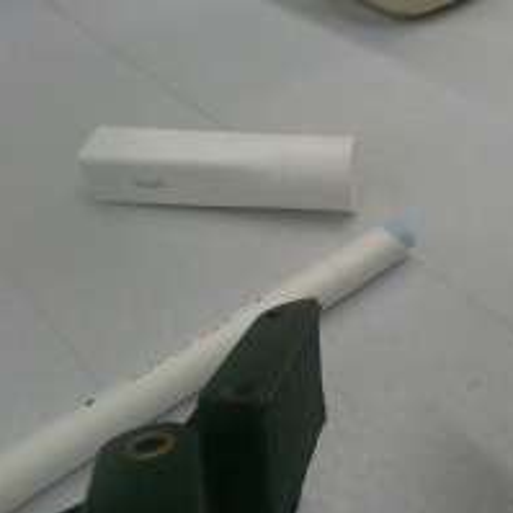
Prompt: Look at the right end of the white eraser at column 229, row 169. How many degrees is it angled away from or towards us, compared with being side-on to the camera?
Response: towards us by 22°

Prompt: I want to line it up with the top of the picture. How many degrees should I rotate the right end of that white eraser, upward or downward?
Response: turn it upward by 2°

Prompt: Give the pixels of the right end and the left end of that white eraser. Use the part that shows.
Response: column 360, row 174 and column 79, row 165

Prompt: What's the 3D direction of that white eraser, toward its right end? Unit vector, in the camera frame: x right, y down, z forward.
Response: [0.95, 0.03, -0.32]

